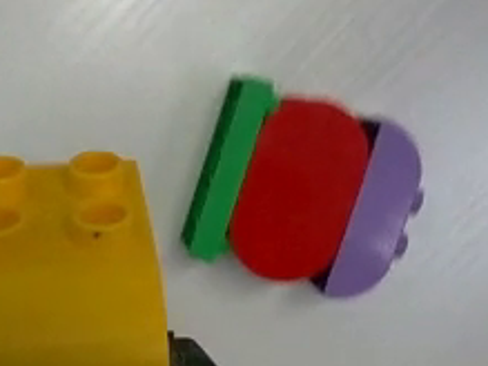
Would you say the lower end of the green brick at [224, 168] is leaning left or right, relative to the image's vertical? Left.
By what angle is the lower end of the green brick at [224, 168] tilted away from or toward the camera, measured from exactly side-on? Toward by 2°.
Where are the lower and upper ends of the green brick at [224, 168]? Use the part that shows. [197, 257] and [252, 76]
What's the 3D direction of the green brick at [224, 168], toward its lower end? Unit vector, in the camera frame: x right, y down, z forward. (-0.29, 0.96, -0.03)
